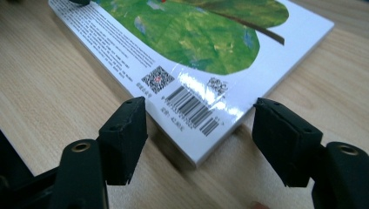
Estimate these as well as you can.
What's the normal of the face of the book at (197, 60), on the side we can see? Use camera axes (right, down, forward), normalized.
[-0.06, -0.42, -0.90]
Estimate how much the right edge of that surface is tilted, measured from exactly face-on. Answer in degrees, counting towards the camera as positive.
1
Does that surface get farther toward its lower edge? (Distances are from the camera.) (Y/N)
N
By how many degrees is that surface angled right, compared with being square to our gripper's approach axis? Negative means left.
-6
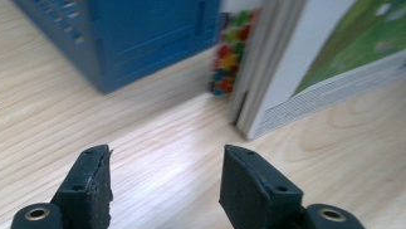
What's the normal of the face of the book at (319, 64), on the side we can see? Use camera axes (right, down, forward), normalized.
[0.55, 0.60, -0.58]
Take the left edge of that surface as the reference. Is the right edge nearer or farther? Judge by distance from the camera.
Farther.
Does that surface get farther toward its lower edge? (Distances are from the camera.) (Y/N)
Y
